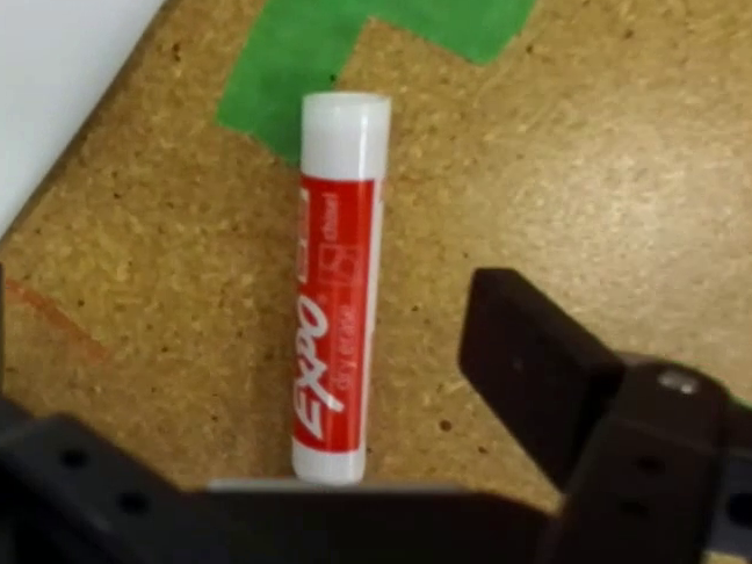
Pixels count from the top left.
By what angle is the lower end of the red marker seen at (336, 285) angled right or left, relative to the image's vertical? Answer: left by 3°
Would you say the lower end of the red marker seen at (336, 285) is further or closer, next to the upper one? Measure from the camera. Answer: further
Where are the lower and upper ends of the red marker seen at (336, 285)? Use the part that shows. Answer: (326, 485) and (346, 92)
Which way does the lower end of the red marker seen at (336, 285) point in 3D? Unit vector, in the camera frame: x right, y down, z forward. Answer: x=-0.07, y=0.94, z=0.32
